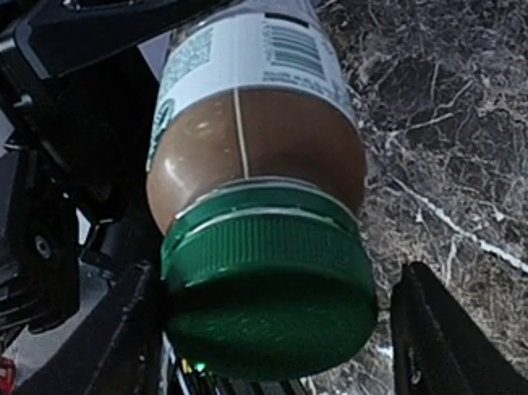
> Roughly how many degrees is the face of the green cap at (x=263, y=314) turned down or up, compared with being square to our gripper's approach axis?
up by 10°
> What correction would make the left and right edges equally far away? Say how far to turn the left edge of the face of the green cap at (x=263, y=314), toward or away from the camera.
0°
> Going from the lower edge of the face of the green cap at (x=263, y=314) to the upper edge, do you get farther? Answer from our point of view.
nope
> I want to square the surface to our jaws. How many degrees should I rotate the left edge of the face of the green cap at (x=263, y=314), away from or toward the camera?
turn it away from the camera by 2°
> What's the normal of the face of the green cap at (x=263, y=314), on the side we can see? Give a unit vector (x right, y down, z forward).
(0.00, 0.58, -0.82)
